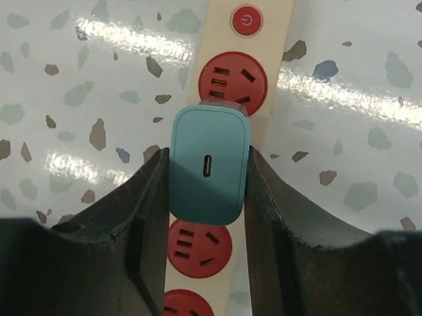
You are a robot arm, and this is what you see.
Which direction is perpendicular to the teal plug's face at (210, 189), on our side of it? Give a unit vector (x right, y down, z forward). [-0.13, 0.14, -0.98]
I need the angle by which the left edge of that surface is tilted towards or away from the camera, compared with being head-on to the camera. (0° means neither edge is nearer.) Away by 8°.
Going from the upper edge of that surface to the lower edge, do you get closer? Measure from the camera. No.
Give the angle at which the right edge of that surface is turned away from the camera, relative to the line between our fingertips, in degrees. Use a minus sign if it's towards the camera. -8
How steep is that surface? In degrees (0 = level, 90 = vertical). 1°.
